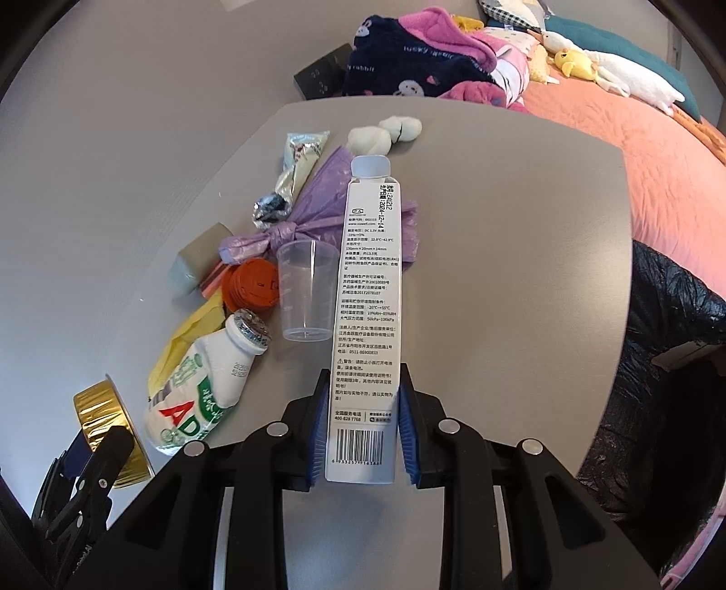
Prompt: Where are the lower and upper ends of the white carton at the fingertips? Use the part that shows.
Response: (361, 483) and (376, 156)

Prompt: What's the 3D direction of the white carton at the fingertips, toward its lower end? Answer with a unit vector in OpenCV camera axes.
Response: (-0.05, 0.94, -0.34)

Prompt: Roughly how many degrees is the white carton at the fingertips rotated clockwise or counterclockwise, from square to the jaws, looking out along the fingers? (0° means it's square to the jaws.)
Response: 3° clockwise.

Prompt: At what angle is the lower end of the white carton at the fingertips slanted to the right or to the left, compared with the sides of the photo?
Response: 3° to the left.

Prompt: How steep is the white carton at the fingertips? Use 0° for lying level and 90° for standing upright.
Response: 3°.

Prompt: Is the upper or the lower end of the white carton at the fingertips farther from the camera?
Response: The upper end.

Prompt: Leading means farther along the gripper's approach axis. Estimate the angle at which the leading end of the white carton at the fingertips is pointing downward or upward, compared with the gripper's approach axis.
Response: 57° upward.

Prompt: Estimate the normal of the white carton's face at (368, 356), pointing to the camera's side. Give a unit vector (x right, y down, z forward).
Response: (-0.04, -0.34, -0.94)

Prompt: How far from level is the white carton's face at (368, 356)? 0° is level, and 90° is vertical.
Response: 16°.

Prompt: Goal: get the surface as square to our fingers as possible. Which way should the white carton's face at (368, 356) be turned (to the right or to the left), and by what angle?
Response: Turn it 3° to the right.

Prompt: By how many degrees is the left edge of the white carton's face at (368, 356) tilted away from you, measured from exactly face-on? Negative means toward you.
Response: 1

